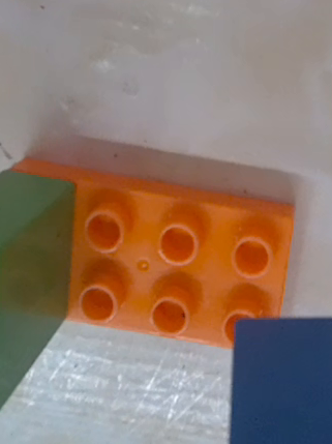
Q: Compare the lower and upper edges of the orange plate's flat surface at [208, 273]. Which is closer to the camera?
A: Upper.
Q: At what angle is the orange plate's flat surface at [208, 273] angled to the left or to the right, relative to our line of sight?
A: Left by 7°.
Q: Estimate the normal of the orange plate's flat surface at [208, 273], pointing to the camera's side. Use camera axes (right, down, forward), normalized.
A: (-0.17, 0.24, -0.96)
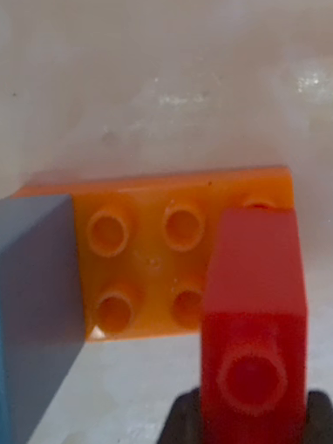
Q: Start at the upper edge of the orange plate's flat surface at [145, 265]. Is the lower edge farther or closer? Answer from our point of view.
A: Farther.
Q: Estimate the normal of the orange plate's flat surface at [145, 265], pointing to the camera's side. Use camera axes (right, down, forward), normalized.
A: (-0.14, 0.21, -0.97)
